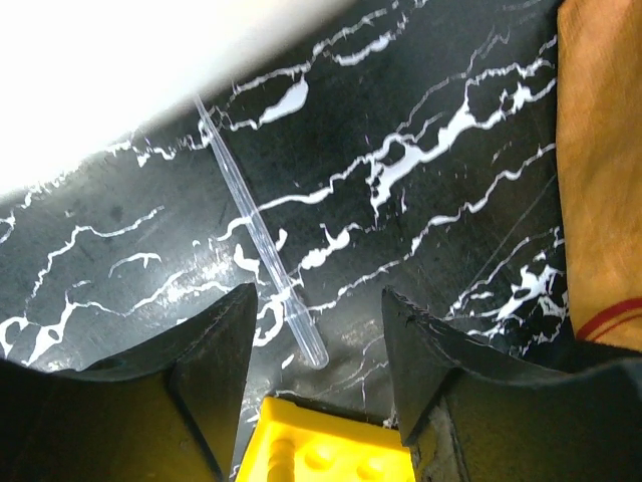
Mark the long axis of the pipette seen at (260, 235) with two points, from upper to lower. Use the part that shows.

(195, 95) and (322, 367)

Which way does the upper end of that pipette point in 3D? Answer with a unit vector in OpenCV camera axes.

(-0.37, -0.88, -0.28)

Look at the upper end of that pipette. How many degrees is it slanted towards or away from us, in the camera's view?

towards us by 14°

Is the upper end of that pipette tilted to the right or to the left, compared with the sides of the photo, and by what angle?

to the left by 25°

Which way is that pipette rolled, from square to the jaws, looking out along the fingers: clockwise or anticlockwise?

anticlockwise

